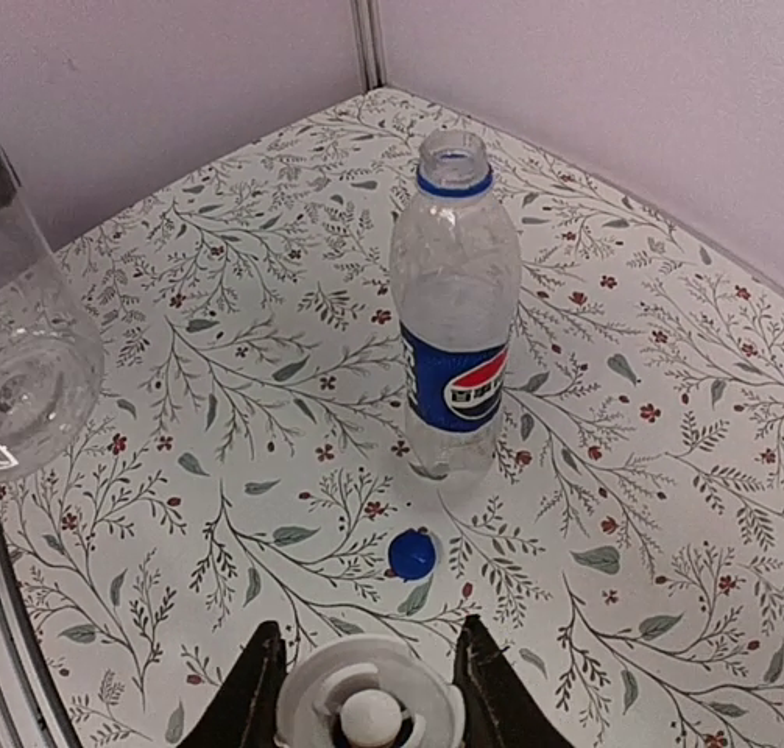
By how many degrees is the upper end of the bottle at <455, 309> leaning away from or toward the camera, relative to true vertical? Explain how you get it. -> Ends: upper <450, 131>; lower <454, 488>
Axis, lower to upper (right, down, forward): x=-0.09, y=-0.67, z=-0.74
Up: x=-0.08, y=-0.60, z=-0.80
Result: 5 degrees away from the camera
